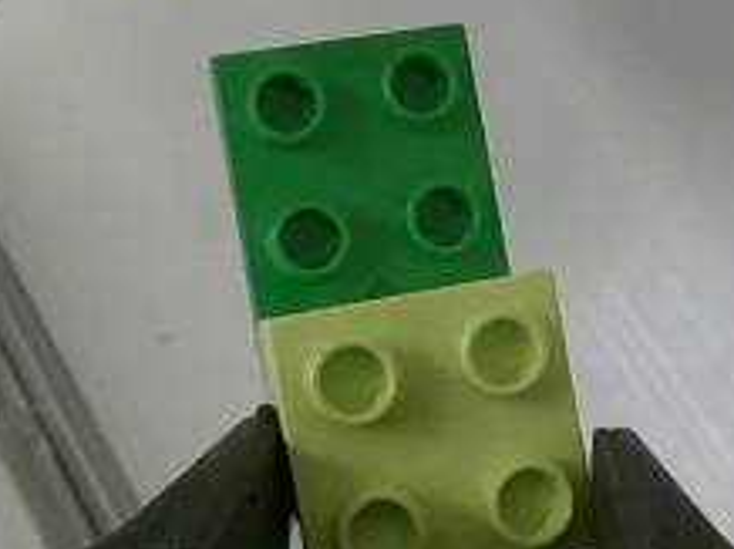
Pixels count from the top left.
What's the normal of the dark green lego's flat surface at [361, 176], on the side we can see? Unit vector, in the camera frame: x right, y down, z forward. x=0.06, y=-0.15, z=-0.99
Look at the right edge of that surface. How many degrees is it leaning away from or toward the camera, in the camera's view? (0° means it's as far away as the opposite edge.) 3° away from the camera.
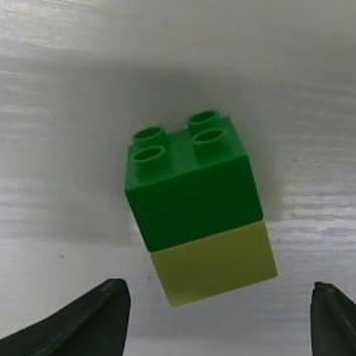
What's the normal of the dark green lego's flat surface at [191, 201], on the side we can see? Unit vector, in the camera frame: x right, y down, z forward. x=0.01, y=0.41, z=-0.91
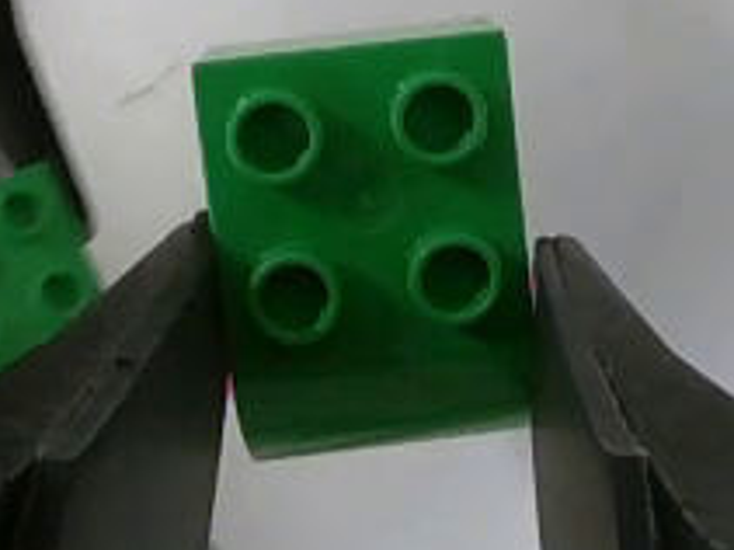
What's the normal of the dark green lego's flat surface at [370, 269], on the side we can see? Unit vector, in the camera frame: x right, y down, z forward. x=-0.03, y=0.29, z=-0.96
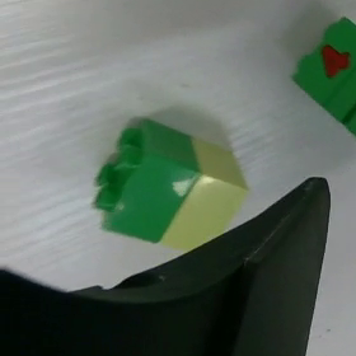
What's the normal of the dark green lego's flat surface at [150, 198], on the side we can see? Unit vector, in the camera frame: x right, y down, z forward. x=0.07, y=0.44, z=-0.89
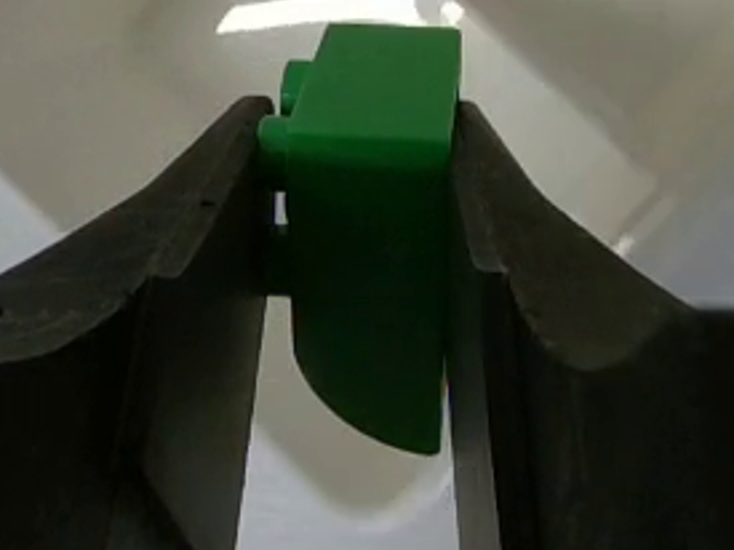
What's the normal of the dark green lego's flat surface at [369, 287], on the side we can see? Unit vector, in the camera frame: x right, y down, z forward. x=-0.10, y=0.61, z=-0.78
